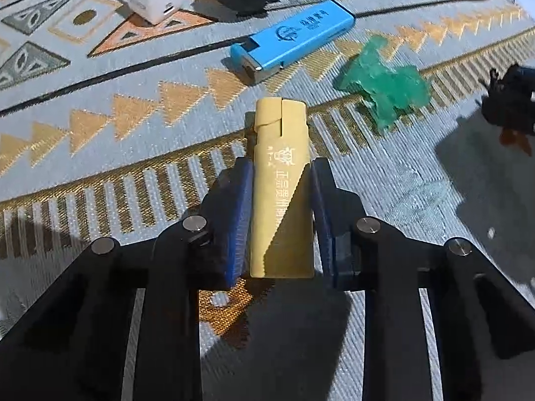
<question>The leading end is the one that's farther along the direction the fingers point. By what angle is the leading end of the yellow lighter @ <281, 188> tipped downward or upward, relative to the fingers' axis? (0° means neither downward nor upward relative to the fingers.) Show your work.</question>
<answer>Ends: upper <283, 97>; lower <279, 279>
Axis, lower to upper (right, down, forward): [0.04, -0.98, 0.22]
Fingers: [0.02, -0.59, 0.80]
Result: up by 41°</answer>
